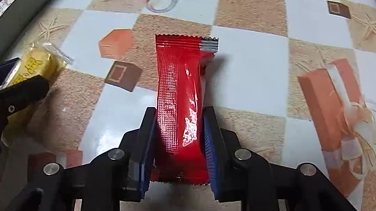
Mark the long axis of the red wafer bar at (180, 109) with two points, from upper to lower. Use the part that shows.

(182, 35) and (177, 183)

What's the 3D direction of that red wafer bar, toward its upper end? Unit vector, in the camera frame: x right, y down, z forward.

[0.02, -0.97, 0.23]

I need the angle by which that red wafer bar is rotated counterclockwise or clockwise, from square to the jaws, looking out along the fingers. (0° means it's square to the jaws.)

CW by 2 degrees

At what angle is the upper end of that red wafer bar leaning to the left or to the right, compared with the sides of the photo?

right by 2 degrees

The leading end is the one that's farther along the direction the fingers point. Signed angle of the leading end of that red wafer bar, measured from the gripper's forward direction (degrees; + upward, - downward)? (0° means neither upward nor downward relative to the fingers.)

49

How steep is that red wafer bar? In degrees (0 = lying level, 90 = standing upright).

7 degrees

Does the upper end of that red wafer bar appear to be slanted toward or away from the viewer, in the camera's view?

away

